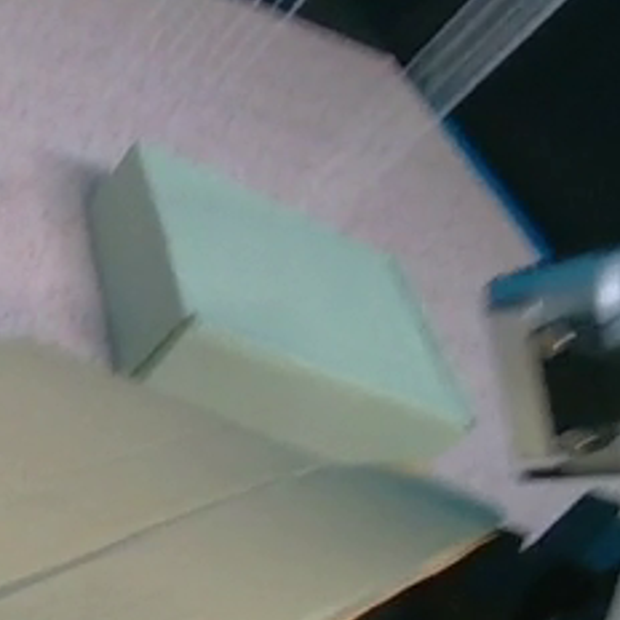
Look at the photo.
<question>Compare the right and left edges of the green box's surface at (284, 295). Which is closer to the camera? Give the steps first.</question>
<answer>Normal (right, down, forward): [0.65, -0.62, -0.44]
Result: the left edge</answer>
